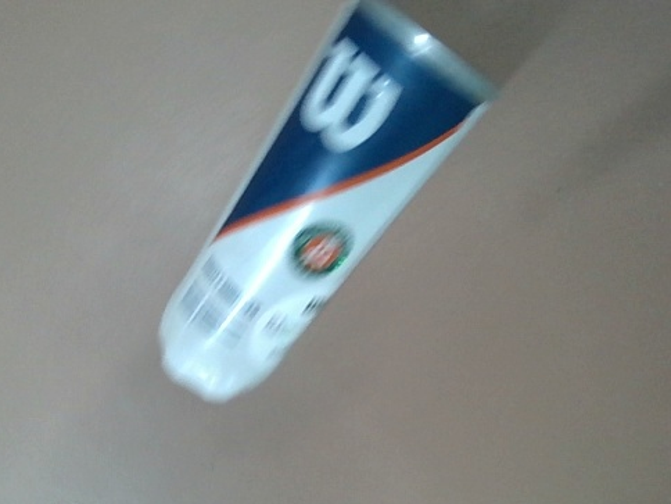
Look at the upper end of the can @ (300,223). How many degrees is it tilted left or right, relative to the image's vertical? Right by 35°
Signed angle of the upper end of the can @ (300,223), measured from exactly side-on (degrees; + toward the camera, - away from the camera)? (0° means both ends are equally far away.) 24
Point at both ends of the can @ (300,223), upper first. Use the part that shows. (431,34) and (185,388)
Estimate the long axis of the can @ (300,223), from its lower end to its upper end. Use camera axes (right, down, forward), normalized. x=0.57, y=-0.74, z=-0.36
